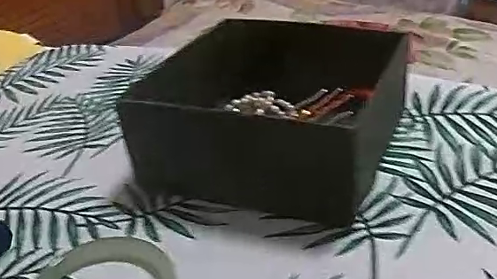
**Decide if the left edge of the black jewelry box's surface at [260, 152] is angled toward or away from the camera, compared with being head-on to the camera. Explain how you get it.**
Normal (right, down, forward): x=-0.42, y=0.51, z=-0.75
Result: Away from the camera.

